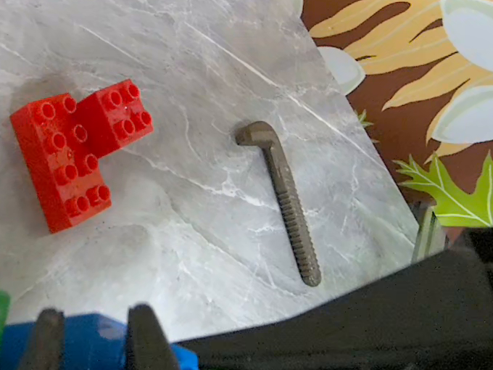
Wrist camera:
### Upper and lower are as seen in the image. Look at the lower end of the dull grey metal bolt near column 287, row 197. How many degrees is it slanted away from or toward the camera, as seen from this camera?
0 deg

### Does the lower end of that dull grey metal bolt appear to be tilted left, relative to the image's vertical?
Nope

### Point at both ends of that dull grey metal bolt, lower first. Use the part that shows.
column 314, row 285 and column 263, row 118

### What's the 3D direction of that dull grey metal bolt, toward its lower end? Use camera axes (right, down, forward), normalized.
x=0.26, y=0.97, z=-0.03

